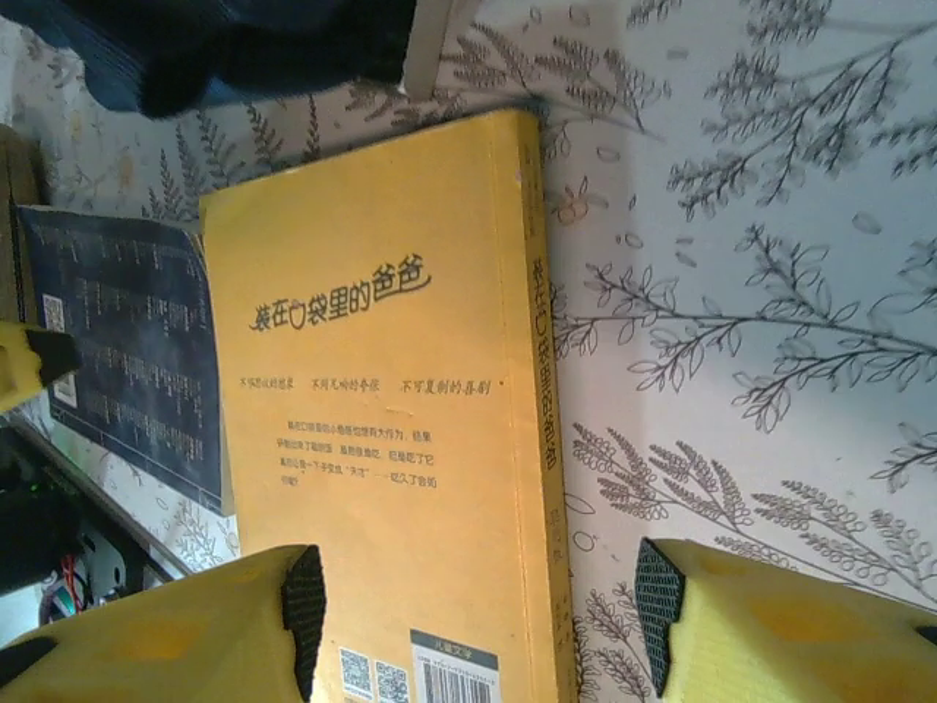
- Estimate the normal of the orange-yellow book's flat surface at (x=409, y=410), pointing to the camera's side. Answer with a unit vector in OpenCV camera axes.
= x=-0.54, y=0.13, z=-0.83
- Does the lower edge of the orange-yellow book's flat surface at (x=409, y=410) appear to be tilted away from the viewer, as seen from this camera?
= yes
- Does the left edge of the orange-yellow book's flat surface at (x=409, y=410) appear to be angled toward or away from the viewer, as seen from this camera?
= away
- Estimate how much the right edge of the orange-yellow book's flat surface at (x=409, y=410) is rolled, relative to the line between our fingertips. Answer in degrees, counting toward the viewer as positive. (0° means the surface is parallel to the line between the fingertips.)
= 33
